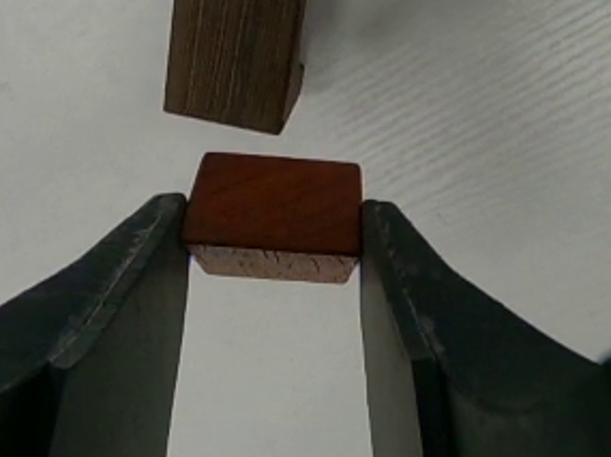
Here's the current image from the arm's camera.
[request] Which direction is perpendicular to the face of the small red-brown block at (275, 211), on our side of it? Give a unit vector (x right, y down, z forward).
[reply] x=-0.01, y=-0.63, z=-0.77
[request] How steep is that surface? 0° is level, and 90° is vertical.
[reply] 69°
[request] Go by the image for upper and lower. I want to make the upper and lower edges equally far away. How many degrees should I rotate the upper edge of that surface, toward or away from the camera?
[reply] turn it 41° toward the camera
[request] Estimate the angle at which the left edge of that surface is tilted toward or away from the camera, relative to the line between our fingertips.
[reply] 1° away from the camera
